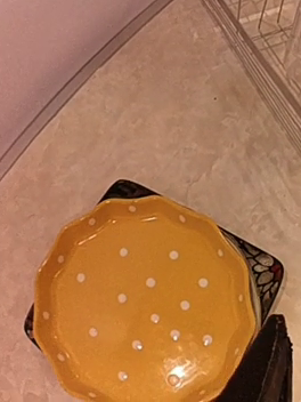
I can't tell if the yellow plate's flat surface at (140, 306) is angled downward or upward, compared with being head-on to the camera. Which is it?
up
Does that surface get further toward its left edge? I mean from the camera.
yes
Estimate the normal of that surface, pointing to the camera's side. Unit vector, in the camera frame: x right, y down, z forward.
x=-0.20, y=-0.42, z=-0.88
